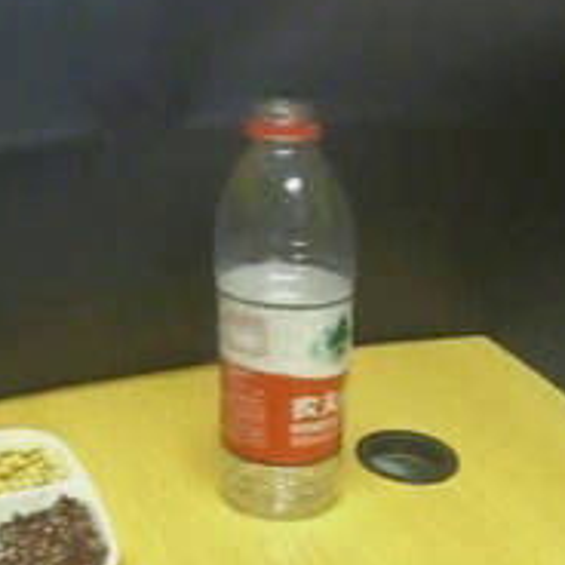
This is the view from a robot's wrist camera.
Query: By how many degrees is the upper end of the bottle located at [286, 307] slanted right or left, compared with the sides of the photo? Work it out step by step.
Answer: Ends: upper [284, 100]; lower [276, 518]
Result: 1° right
